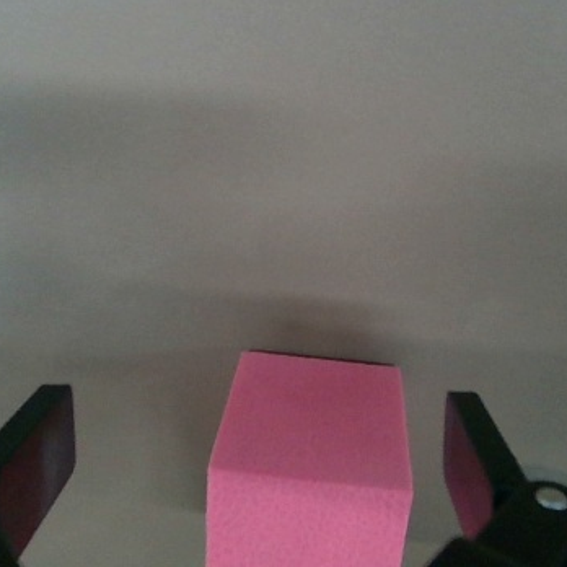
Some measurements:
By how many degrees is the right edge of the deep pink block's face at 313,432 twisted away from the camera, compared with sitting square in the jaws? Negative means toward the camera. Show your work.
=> Normal (right, down, forward): [0.06, -0.88, -0.46]
Line between the fingertips: [1.00, -0.02, -0.03]
Result: 5
